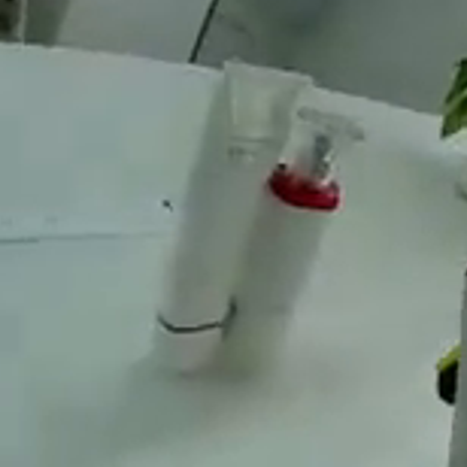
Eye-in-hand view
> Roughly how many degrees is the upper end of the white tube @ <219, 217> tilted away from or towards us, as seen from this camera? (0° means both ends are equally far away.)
22 degrees towards
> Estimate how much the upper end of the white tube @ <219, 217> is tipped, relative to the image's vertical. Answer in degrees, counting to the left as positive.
-17
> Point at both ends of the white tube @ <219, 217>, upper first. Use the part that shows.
<272, 65> and <178, 372>
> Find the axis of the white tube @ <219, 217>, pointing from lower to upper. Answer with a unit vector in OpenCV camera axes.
(0.27, -0.89, -0.36)
